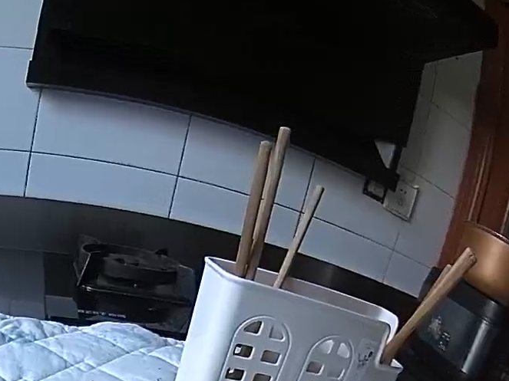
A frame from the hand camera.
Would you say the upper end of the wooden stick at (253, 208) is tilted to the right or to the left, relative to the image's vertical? Right
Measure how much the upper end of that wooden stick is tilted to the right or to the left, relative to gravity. Left by 3 degrees
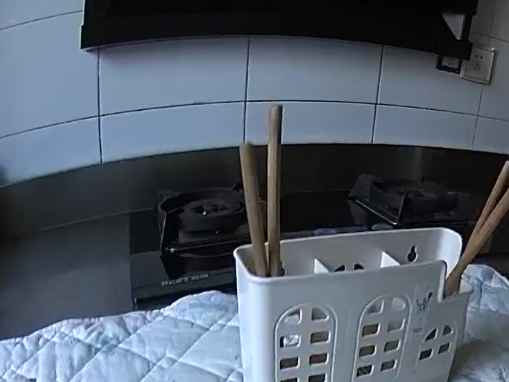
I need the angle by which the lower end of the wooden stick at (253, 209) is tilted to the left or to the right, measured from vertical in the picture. Right by 8 degrees
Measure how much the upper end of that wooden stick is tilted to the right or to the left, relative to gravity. Left by 6 degrees
